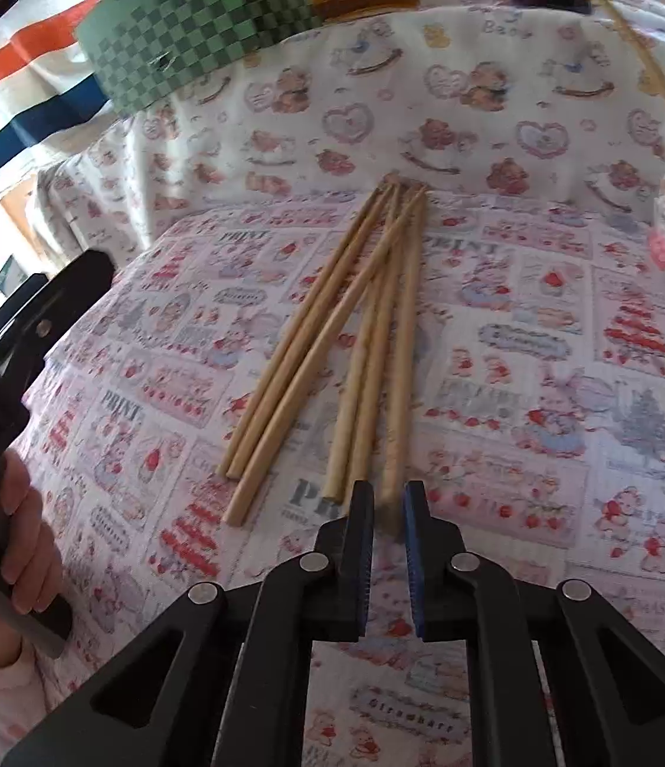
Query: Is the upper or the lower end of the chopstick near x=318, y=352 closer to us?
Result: lower
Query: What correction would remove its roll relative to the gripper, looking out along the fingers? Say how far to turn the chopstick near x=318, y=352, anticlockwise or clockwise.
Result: turn it anticlockwise by 28 degrees
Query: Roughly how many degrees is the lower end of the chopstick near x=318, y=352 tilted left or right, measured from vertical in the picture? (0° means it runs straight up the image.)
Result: left by 30 degrees
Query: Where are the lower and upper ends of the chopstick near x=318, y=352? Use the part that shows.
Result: x=229, y=524 and x=422, y=188
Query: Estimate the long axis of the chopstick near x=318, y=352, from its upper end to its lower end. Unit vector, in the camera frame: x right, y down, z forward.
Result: x=-0.43, y=0.83, z=-0.36
